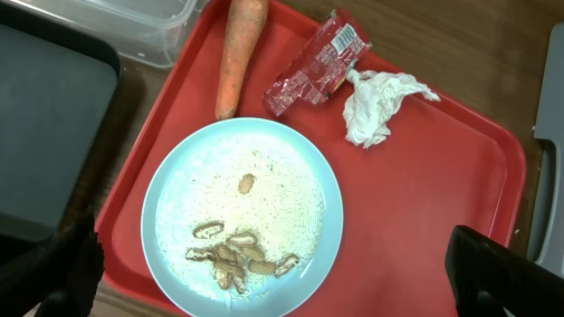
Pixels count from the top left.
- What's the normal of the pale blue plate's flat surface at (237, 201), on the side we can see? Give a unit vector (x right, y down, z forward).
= [0.28, 0.00, -0.96]
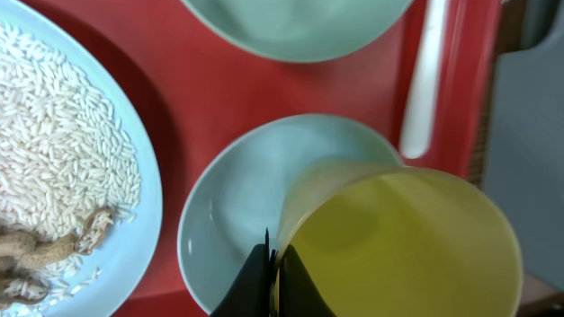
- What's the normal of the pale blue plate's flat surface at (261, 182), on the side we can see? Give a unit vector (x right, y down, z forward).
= [0.26, 0.30, -0.92]
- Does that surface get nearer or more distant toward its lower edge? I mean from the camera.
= more distant
